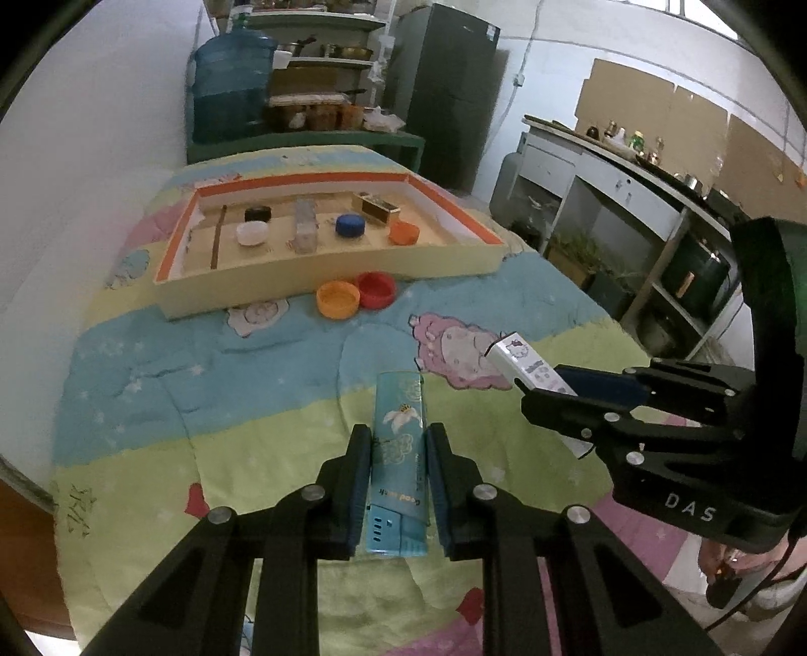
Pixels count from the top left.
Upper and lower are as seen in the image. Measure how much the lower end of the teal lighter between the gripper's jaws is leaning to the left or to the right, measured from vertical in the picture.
to the right by 1 deg
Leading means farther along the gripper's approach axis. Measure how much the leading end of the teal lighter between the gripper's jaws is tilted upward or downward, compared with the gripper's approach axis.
upward by 39 deg
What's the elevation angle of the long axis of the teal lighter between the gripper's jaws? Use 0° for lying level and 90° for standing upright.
7 deg
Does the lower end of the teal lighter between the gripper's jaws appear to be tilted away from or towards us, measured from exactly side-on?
towards us
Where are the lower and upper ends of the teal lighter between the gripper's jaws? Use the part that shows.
(x=400, y=556) and (x=397, y=371)
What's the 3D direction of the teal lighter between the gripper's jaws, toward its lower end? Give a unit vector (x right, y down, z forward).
(0.02, 0.76, -0.65)
